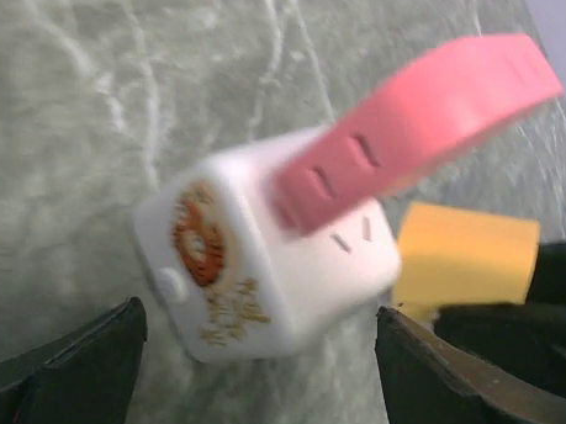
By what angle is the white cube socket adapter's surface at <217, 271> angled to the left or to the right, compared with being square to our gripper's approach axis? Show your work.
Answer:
Normal (right, down, forward): x=-0.63, y=0.28, z=-0.72
Fingers: x=0.01, y=-0.71, z=0.71
Result: left by 42°
